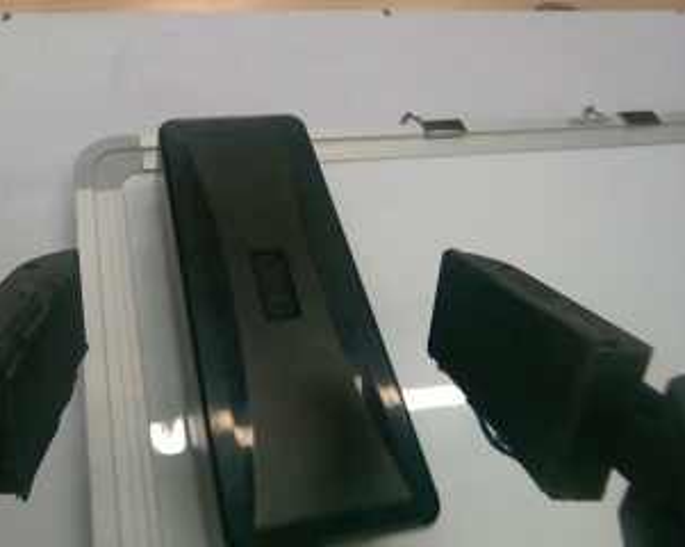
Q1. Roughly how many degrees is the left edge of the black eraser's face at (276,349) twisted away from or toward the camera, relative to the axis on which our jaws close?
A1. 6° toward the camera

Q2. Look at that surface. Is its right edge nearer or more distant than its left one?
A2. more distant

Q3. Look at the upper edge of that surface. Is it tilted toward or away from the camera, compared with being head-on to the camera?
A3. away from the camera

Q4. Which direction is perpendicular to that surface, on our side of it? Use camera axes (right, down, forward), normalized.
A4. (0.32, -0.50, -0.80)

